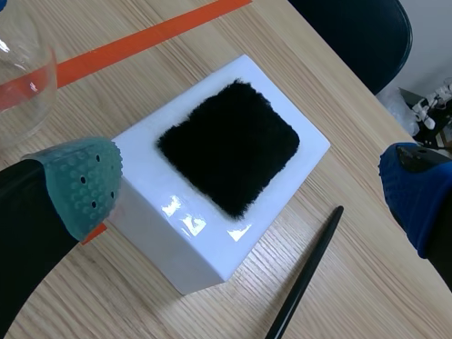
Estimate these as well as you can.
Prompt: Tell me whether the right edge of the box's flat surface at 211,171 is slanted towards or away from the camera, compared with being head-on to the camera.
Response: Away

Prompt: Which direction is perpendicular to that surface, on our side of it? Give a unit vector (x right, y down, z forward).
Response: [0.35, -0.35, -0.87]

